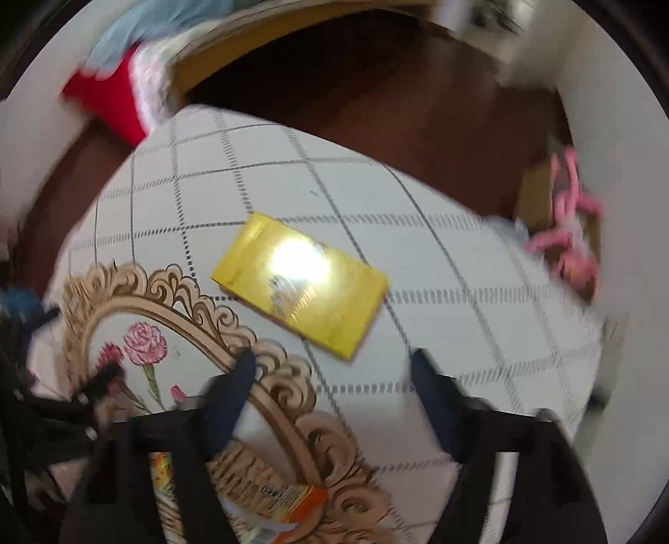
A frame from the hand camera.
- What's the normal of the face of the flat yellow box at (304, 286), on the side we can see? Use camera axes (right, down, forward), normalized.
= [0.03, -0.34, -0.94]
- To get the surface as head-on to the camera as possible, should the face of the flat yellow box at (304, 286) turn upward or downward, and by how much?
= Turn it 17 deg down.
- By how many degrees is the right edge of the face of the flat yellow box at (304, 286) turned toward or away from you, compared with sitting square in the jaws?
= 1 deg away.
